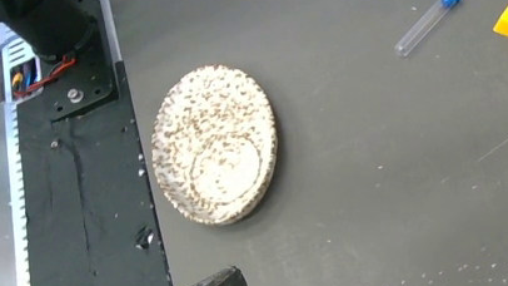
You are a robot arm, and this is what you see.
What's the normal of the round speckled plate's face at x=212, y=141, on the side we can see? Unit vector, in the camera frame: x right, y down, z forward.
(-0.41, -0.49, -0.77)
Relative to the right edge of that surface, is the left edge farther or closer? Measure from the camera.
Farther
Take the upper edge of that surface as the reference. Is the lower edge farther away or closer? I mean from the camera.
Closer
